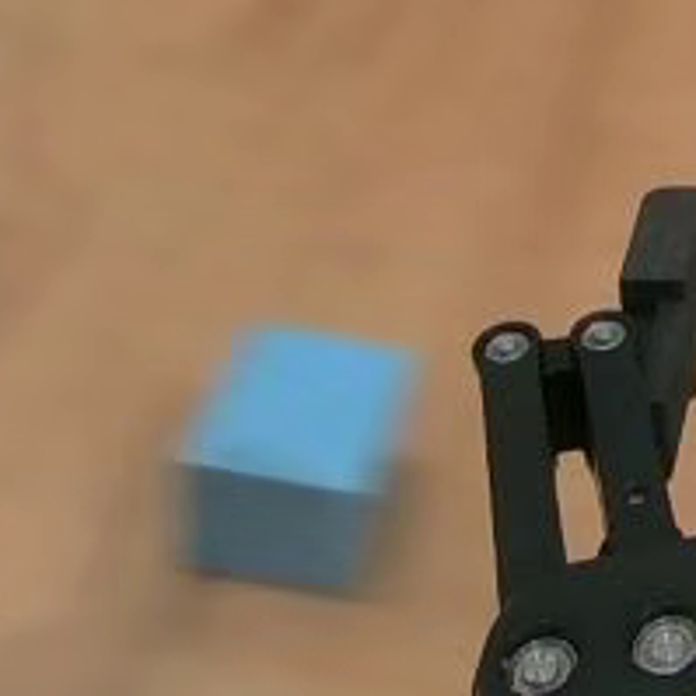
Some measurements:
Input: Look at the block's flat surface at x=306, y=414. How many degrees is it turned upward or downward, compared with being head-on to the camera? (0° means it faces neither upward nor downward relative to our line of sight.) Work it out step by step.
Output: Normal (right, down, forward): x=0.02, y=-0.63, z=-0.77
Result: up by 37°
